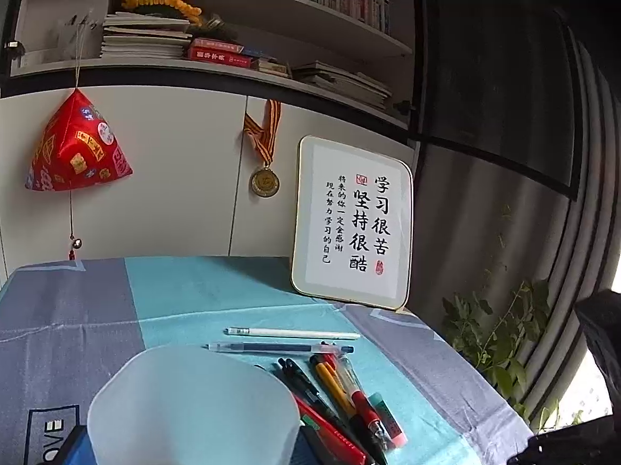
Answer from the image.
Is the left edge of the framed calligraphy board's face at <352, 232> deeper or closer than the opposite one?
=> closer
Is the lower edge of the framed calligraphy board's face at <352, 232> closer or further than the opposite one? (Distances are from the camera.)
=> closer
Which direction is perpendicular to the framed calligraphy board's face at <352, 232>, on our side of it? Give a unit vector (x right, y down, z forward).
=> x=0.30, y=-0.18, z=-0.94
